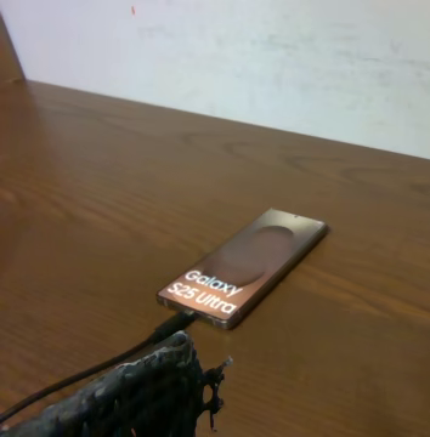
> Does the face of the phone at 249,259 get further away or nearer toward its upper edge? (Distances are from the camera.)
further away
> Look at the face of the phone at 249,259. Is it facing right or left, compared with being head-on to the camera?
left
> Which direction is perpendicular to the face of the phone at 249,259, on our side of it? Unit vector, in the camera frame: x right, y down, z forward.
(-0.16, -0.85, -0.50)
